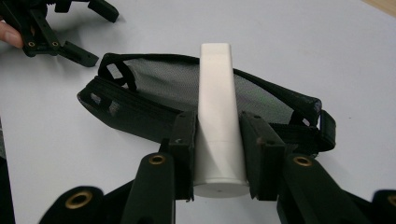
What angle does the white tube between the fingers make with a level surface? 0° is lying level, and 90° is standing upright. 0 degrees.
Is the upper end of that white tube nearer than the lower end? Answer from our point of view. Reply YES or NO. NO
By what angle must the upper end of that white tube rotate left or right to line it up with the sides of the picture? Turn it right by 2 degrees.
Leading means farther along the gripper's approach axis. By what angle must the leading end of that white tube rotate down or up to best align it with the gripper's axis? Turn it down by 43 degrees.
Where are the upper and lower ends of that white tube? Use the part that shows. (215, 43) and (221, 197)
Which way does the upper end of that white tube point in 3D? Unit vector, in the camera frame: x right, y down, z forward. [0.01, -0.87, 0.48]
